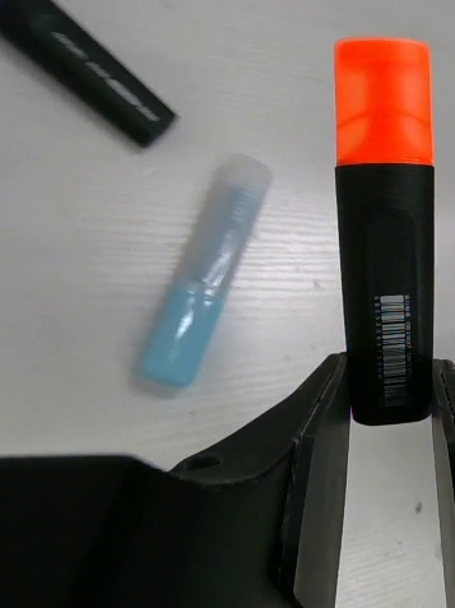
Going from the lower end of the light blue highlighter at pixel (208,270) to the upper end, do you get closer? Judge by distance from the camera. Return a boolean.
False
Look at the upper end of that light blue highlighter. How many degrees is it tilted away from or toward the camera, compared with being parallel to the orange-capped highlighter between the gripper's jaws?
Away by 31°.
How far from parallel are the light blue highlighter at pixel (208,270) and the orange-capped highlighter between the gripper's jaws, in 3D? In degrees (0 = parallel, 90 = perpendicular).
38°.
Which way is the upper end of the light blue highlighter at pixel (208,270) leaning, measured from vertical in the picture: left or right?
Right.
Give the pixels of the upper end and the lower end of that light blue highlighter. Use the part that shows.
(251,158) and (164,385)
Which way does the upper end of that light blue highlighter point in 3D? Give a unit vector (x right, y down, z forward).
(0.29, -0.87, 0.40)
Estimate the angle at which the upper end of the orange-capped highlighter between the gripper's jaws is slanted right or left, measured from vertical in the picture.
Left by 1°.
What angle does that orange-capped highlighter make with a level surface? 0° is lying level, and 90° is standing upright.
18°.
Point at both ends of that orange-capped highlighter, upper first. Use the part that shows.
(385,38) and (389,423)
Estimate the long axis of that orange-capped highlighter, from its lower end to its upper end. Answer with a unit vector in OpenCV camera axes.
(-0.06, -0.99, -0.14)
